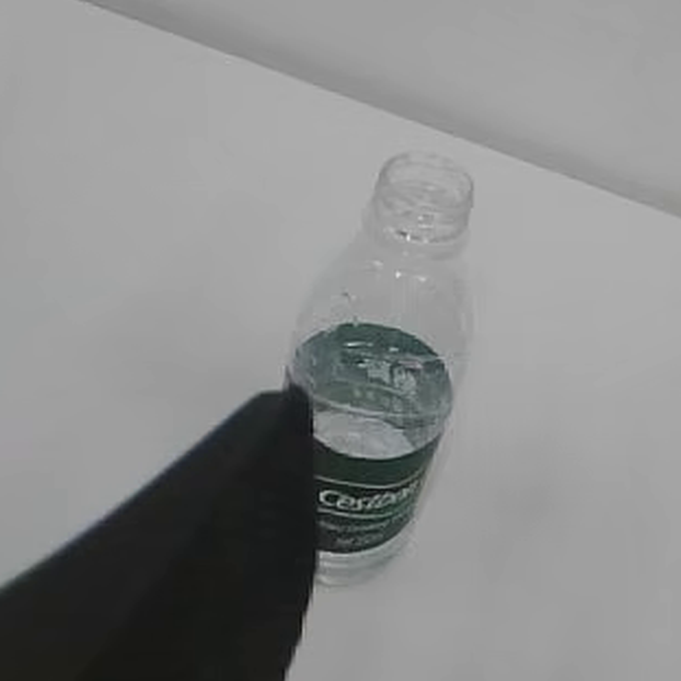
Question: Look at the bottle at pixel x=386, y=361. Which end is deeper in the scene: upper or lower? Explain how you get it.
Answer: Ends: upper x=419, y=153; lower x=350, y=586
Axis, lower to upper (right, down, forward): x=0.10, y=-0.83, z=-0.55
Result: Lower.

